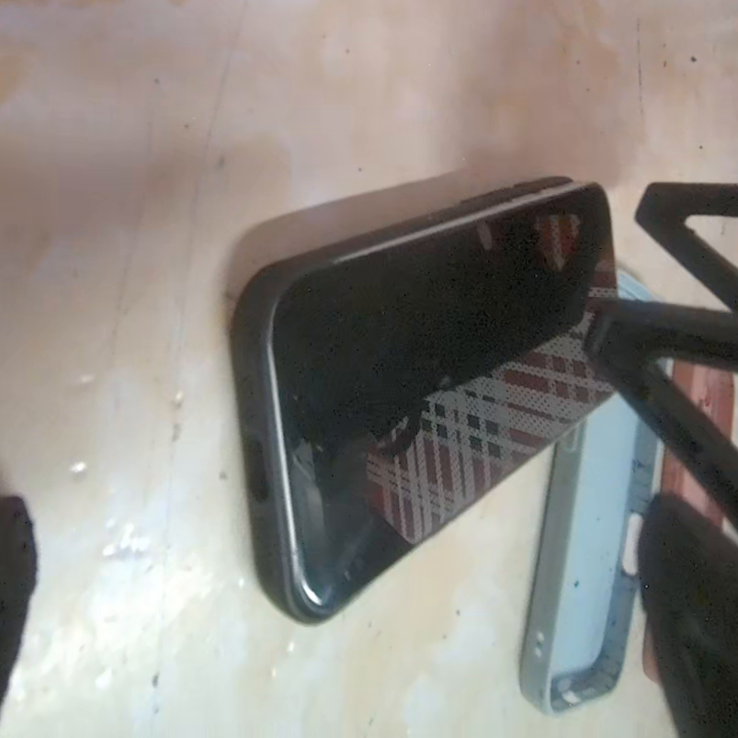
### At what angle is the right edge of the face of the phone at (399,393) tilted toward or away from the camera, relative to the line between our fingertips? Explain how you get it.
Normal (right, down, forward): (0.69, 0.19, -0.69)
Line between the fingertips: (1.00, -0.01, 0.06)
Result: Away from the camera by 40 degrees

